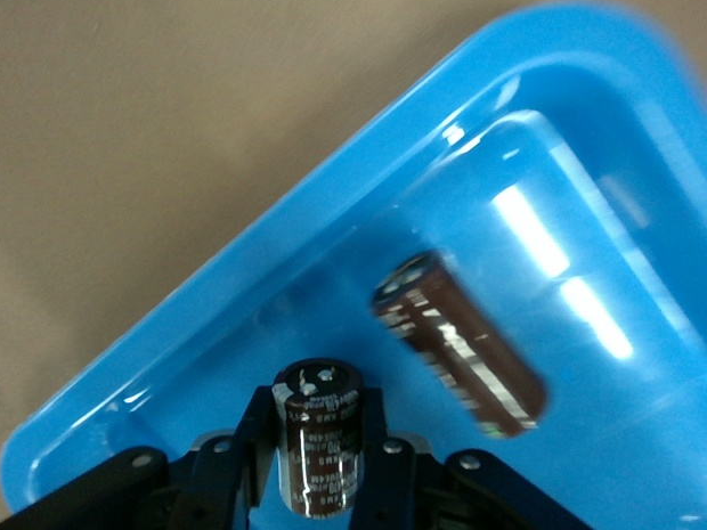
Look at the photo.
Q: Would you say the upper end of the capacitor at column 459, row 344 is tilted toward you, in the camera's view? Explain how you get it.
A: Ends: upper column 395, row 269; lower column 531, row 429
Axis, lower to upper (right, down, forward): x=-0.65, y=-0.74, z=-0.19
Result: Yes
